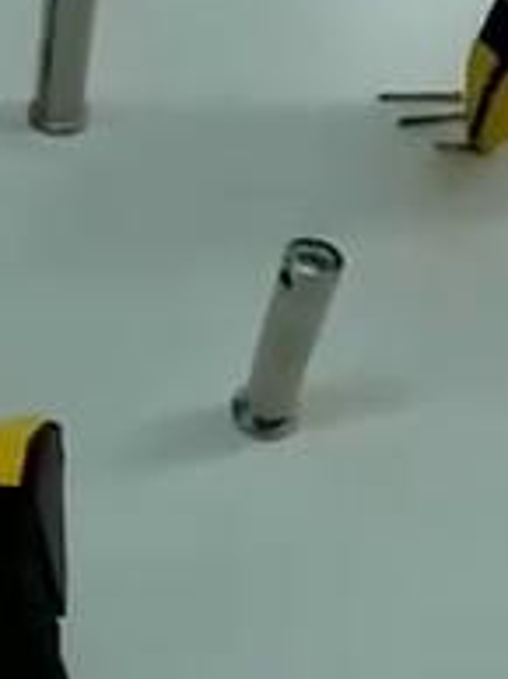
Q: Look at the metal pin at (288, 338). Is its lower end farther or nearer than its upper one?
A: farther
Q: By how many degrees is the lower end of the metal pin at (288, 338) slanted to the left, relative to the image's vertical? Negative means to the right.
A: 17
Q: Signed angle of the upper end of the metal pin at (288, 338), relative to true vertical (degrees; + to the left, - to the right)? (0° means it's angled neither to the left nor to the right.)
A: 1
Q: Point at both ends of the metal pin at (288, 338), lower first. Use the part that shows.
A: (258, 437) and (318, 239)
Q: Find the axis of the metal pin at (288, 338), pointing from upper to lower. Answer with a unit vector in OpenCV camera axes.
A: (-0.17, 0.64, 0.75)
